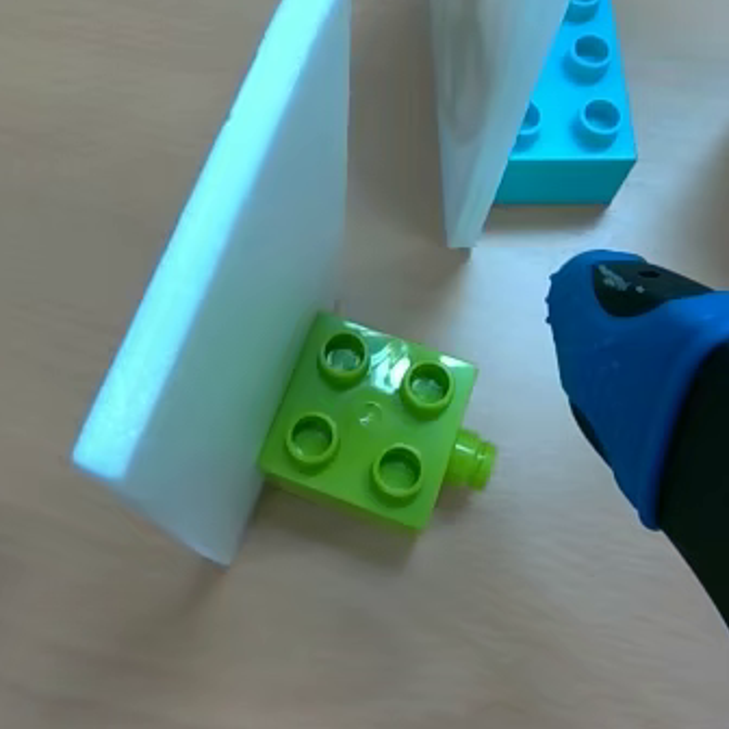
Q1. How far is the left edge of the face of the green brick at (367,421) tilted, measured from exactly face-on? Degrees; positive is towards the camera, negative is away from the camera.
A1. 6

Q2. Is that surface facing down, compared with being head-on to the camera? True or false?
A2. false

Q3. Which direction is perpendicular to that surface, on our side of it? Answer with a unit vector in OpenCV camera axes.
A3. x=0.10, y=-0.21, z=-0.97

